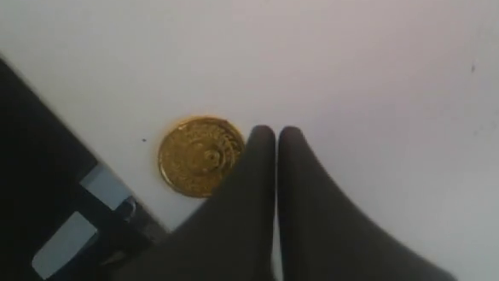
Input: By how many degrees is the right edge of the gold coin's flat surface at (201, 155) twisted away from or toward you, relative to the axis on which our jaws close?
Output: away by 6 degrees
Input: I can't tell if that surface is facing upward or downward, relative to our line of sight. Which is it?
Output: down
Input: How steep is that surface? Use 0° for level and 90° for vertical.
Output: 0 degrees
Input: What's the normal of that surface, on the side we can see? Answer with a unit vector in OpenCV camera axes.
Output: [0.07, 0.36, -0.93]
